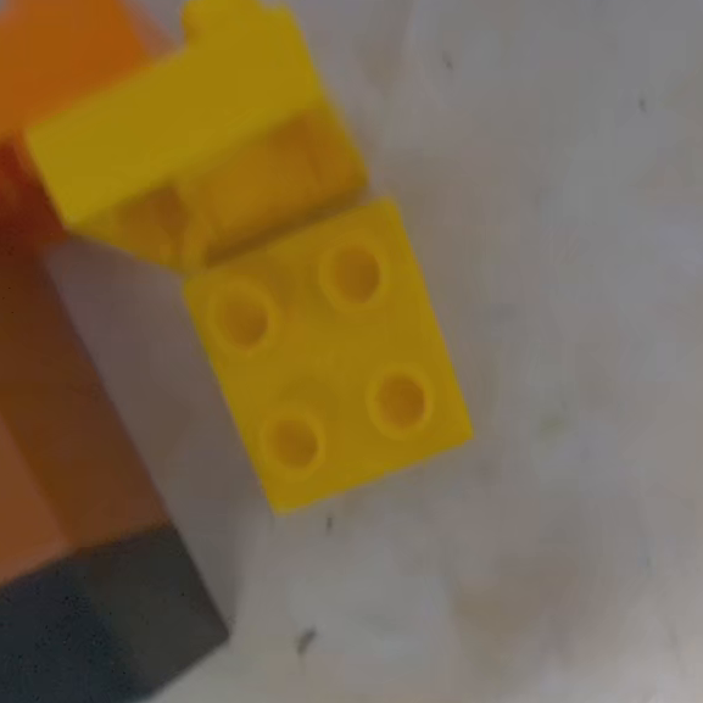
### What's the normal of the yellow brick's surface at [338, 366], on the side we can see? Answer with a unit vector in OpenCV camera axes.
[-0.14, 0.00, -0.99]

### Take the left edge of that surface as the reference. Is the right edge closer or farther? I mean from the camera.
closer

